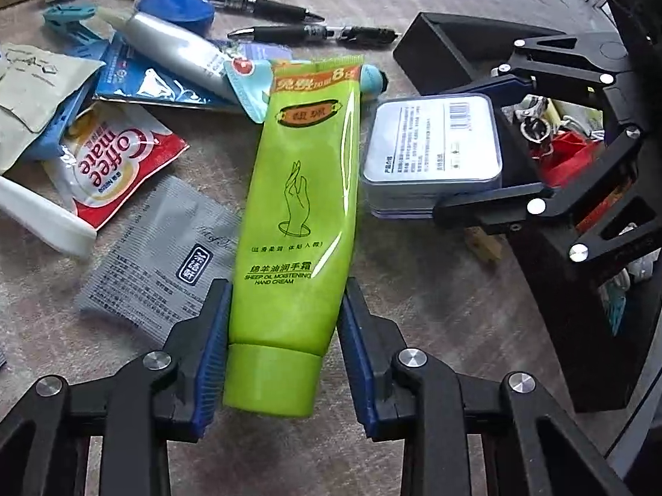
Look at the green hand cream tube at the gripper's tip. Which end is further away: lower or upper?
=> the upper end
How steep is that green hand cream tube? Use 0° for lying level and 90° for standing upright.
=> 7 degrees
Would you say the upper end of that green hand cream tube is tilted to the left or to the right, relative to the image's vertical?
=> to the right
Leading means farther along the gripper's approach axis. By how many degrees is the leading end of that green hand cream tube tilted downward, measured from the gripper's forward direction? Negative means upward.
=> -39
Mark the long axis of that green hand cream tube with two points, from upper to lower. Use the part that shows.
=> (323, 51) and (268, 414)
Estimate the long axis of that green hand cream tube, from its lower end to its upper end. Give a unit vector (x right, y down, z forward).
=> x=0.08, y=-0.88, z=0.47
